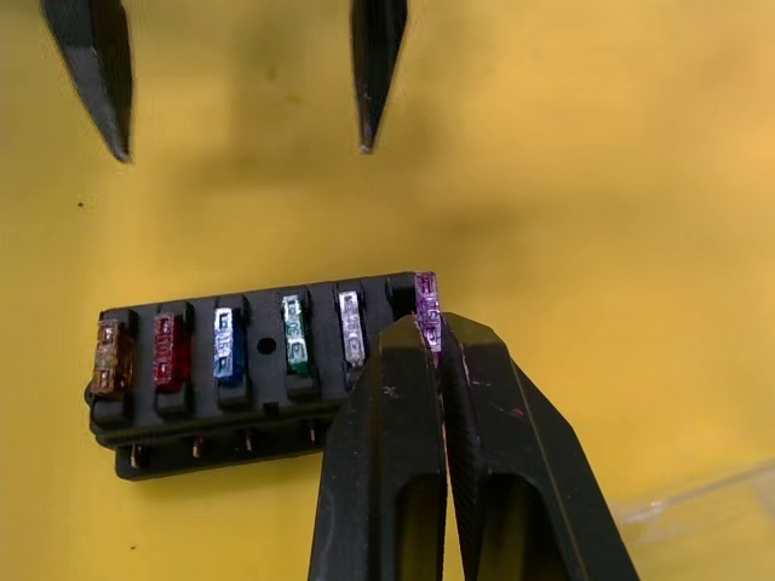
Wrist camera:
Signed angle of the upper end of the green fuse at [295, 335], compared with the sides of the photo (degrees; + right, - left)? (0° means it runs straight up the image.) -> -7
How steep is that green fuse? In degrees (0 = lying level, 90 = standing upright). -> 6 degrees.
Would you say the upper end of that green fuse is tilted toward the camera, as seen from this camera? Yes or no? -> No.
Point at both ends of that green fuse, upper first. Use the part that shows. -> [290, 296] and [300, 375]
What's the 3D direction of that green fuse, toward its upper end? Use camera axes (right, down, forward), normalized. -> (-0.21, -0.85, 0.48)
